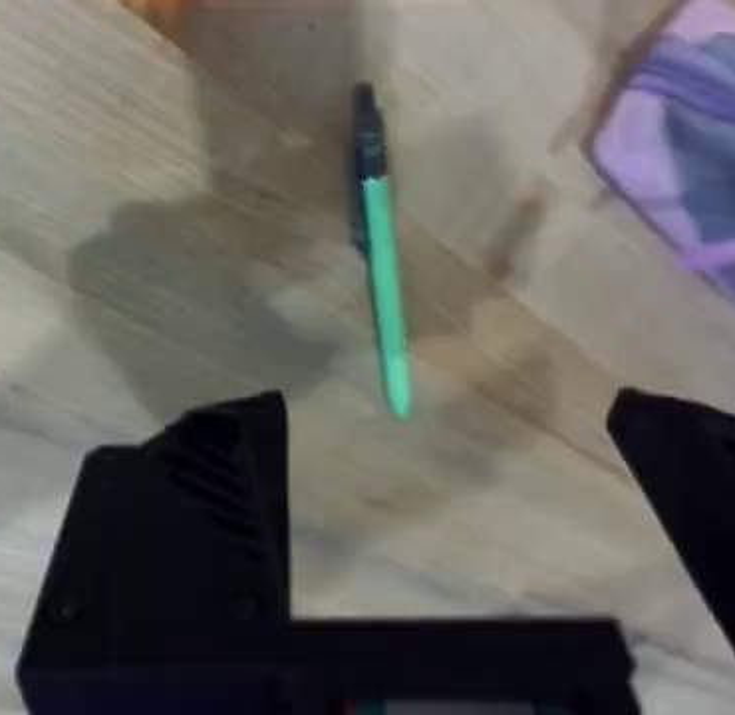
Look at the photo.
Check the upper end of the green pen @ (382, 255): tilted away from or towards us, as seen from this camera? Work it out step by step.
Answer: Ends: upper (362, 84); lower (400, 416)
Axis, lower to upper (right, down, forward): x=-0.12, y=-0.83, z=-0.55
Result: towards
